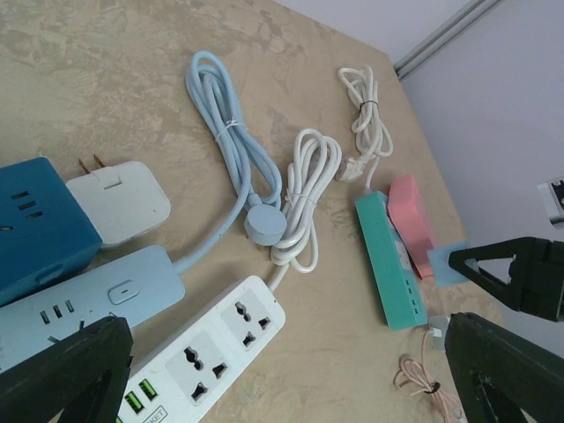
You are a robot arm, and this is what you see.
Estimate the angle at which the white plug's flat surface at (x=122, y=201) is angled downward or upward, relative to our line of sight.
Upward by 25°
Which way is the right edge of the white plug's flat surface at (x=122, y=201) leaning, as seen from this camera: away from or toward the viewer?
Away from the viewer
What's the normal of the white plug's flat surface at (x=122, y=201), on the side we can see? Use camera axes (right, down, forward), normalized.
(0.58, -0.39, -0.71)
